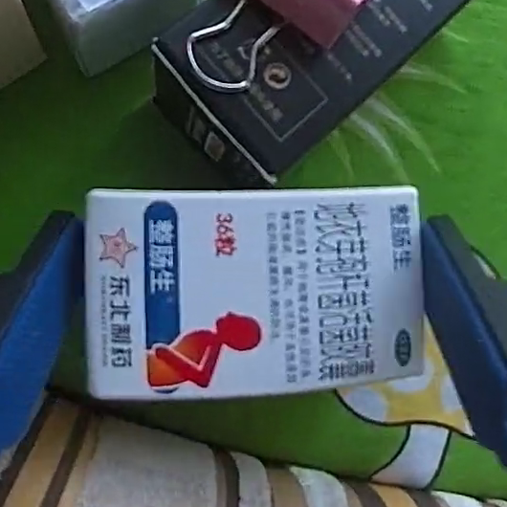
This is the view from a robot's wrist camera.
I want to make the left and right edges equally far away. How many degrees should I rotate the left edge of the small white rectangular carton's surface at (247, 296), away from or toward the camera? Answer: turn it 8° away from the camera
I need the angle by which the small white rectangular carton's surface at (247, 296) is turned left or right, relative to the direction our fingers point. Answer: 10° right
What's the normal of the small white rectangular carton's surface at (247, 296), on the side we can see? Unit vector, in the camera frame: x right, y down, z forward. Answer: (0.15, -0.03, -0.99)
